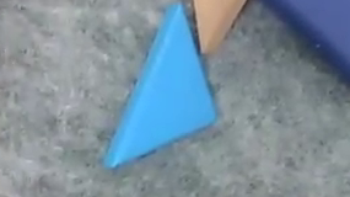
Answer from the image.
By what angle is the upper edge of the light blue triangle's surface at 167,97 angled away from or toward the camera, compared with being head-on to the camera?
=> Away from the camera by 2 deg
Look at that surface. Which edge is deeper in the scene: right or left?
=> The right edge
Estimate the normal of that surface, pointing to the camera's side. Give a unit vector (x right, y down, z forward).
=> [0.38, -0.03, -0.93]
